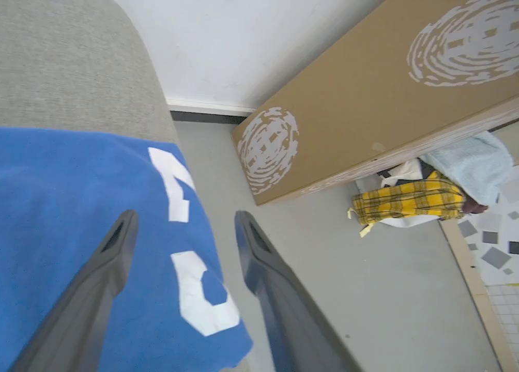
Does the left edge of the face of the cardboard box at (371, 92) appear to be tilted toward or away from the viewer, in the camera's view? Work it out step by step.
Normal (right, down, forward): x=-0.69, y=0.14, z=-0.71
Result: away
